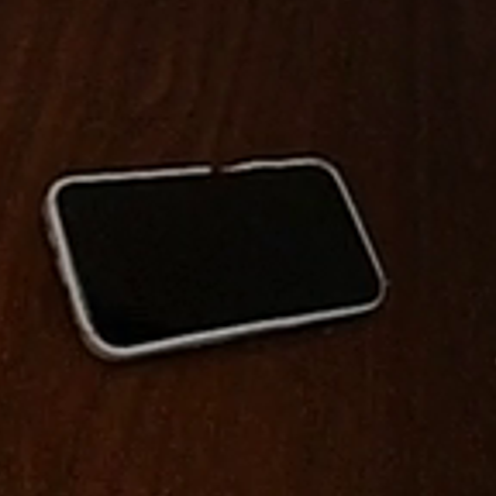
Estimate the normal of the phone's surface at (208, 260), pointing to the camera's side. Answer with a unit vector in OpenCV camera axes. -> (0.45, -0.40, -0.80)
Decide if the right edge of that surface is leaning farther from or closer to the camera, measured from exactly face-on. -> farther from the camera
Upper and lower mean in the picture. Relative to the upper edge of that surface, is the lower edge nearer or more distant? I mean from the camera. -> nearer
